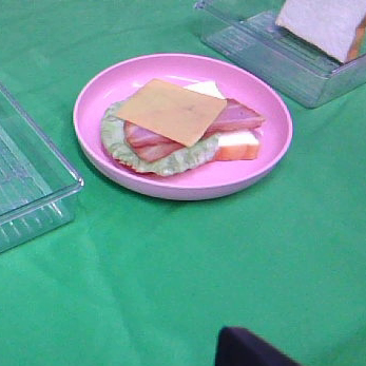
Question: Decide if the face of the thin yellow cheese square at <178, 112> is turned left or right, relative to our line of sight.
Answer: Right

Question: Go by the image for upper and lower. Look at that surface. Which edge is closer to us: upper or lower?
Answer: The lower edge

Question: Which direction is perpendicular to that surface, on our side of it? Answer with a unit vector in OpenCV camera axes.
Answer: [0.15, -0.68, -0.71]

